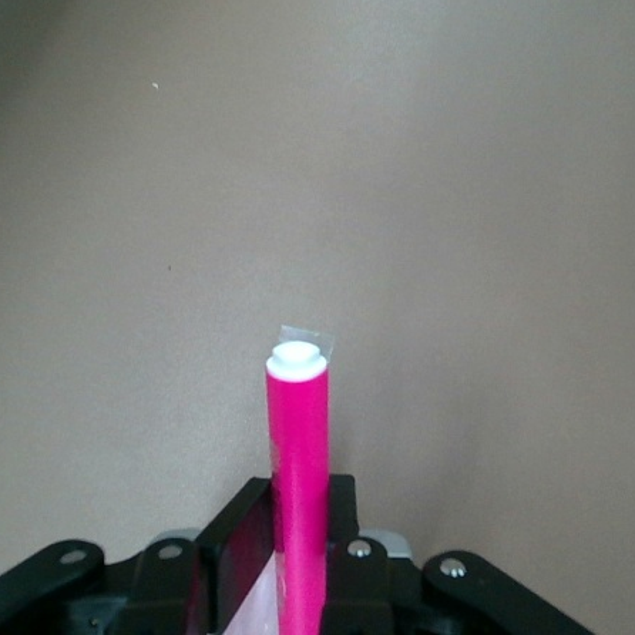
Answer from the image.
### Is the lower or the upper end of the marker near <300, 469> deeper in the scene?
lower

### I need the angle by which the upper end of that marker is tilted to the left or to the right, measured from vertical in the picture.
1° left

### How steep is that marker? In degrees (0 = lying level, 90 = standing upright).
36°

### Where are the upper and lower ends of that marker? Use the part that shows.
<299, 326> and <302, 634>

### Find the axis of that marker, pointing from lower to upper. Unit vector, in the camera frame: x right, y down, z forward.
(0.00, -0.95, -0.32)

